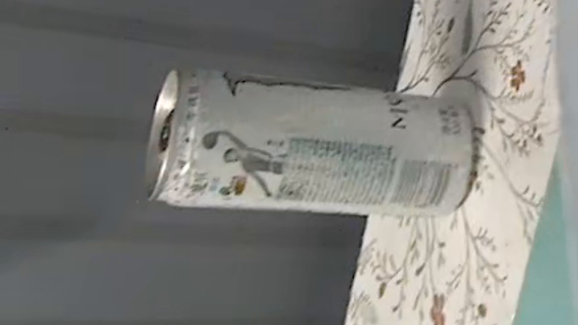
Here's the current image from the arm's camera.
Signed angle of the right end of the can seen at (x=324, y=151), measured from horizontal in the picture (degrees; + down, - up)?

6

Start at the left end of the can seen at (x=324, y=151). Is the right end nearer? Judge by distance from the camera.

No

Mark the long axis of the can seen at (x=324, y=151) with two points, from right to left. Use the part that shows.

(x=484, y=168) and (x=150, y=131)

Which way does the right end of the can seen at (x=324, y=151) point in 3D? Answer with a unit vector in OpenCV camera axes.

(0.95, 0.14, 0.27)

